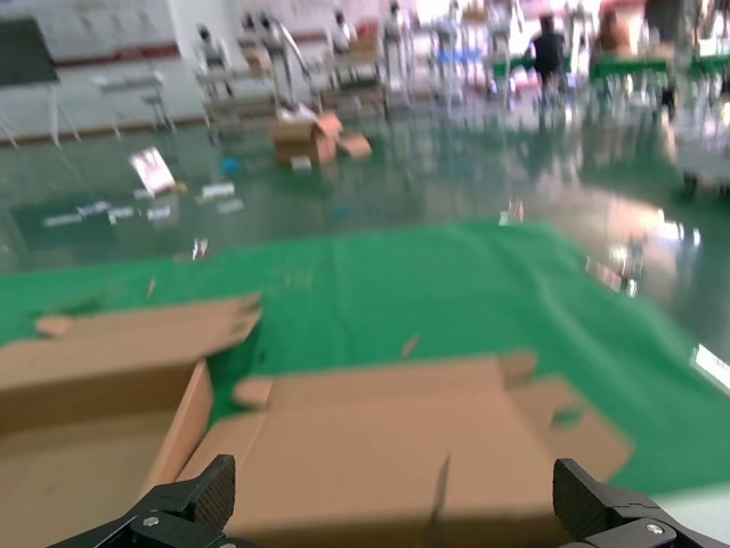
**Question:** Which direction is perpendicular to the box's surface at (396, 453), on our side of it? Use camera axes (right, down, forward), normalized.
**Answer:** (-0.11, -0.98, -0.18)

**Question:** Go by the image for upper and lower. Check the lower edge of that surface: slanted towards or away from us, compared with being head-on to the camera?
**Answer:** towards

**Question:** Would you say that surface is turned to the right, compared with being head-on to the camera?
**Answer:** no

